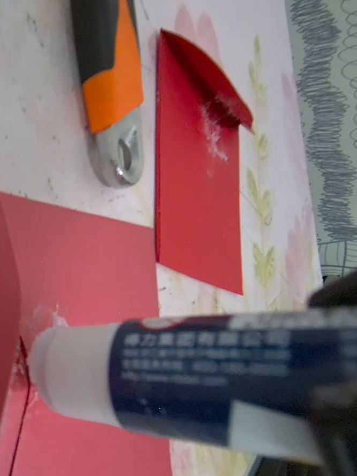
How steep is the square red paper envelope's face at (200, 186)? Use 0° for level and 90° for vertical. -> 1°
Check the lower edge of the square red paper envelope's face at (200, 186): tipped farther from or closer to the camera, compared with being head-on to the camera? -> Closer
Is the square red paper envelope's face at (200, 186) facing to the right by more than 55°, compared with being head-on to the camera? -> Yes
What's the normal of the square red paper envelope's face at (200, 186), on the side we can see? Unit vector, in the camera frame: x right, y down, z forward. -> x=0.91, y=-0.13, z=-0.40
